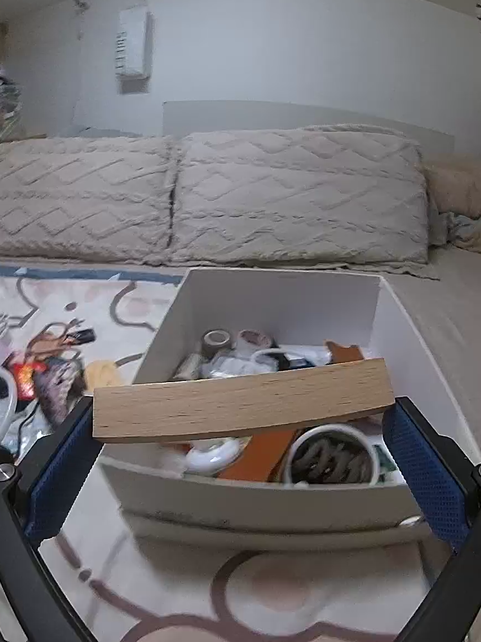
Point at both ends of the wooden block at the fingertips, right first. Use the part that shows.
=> <391, 383> and <91, 415>
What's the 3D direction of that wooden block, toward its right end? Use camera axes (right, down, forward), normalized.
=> x=0.99, y=-0.10, z=0.05
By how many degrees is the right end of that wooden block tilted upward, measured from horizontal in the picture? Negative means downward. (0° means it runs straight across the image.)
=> 6
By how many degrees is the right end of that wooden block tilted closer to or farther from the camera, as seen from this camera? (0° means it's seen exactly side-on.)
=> 2° farther from the camera
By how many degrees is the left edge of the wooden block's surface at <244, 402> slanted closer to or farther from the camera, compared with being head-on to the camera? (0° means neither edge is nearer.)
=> 0°
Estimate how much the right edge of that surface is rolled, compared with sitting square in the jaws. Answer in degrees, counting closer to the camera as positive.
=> 0
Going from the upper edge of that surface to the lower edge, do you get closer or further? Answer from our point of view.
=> Closer
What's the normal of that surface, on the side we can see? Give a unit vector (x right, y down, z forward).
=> x=0.00, y=-0.53, z=-0.85
